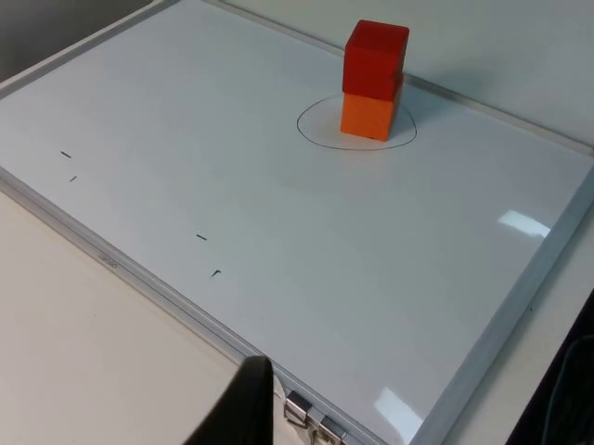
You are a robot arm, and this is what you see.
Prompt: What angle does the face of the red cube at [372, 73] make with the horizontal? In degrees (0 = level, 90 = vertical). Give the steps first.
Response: Normal (right, down, forward): x=-0.33, y=0.69, z=-0.65
Up: x=-0.03, y=-0.67, z=-0.74
Result: 88°

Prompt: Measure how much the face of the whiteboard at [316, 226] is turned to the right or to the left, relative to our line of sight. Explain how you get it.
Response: Normal (right, down, forward): x=-0.03, y=-0.67, z=-0.74
Result: 0°

